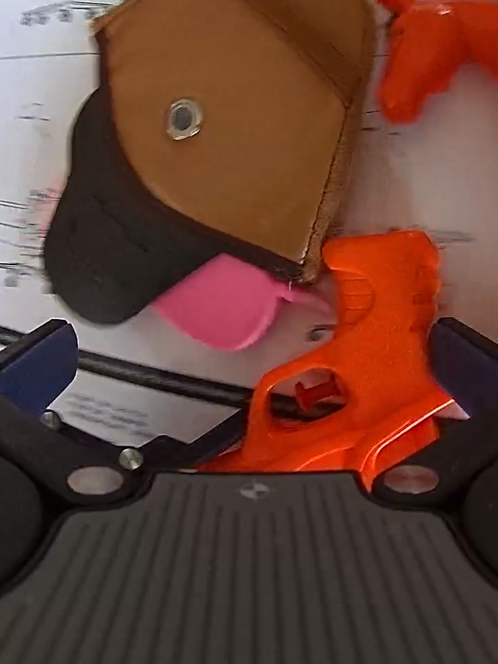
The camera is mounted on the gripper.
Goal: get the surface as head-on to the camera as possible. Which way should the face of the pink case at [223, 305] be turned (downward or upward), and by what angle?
turn it upward by 14 degrees
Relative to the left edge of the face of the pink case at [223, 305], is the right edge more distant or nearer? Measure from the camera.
nearer
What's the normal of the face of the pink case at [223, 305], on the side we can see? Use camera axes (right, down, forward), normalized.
x=-0.20, y=0.28, z=-0.94
